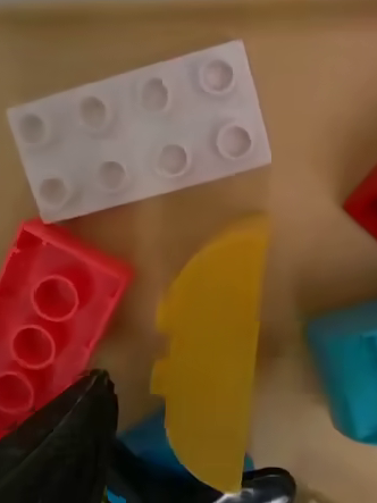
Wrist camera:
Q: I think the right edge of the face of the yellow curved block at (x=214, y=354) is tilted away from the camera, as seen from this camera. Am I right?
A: No
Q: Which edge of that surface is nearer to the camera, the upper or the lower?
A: Upper
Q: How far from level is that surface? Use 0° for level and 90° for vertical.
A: 3 degrees
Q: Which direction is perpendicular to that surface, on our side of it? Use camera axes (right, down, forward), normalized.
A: x=-0.22, y=0.19, z=-0.96
